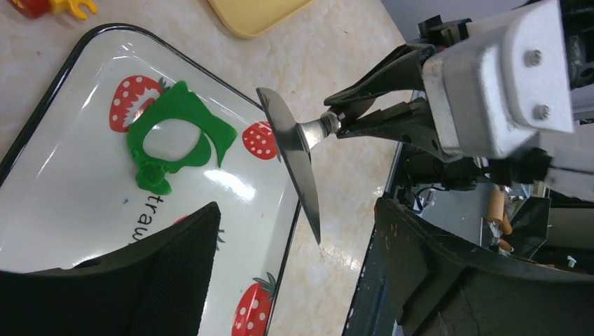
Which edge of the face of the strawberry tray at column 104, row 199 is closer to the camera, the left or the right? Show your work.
Normal (right, down, forward): x=0.66, y=-0.06, z=-0.75
Result: the left edge
